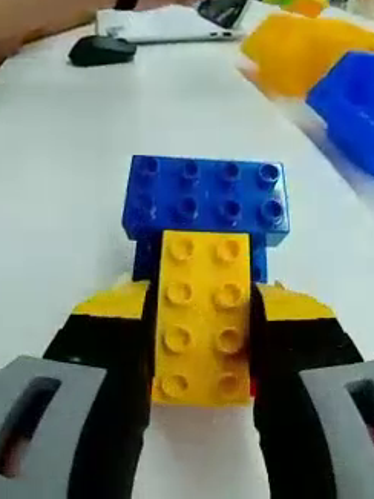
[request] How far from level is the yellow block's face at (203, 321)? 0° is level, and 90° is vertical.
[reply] 22 degrees.
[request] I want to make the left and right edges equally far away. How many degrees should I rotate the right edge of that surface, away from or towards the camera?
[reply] Turn it 5 degrees towards the camera.
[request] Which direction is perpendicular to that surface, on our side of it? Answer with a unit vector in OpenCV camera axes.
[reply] x=0.04, y=-0.28, z=-0.96
